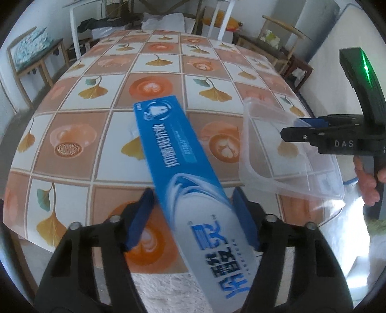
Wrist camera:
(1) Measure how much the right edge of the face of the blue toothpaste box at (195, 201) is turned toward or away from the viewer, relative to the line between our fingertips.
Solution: Away from the viewer by 5 degrees
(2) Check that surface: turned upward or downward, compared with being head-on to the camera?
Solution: Upward
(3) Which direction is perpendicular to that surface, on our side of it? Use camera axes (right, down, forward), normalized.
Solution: [0.10, -0.49, -0.87]
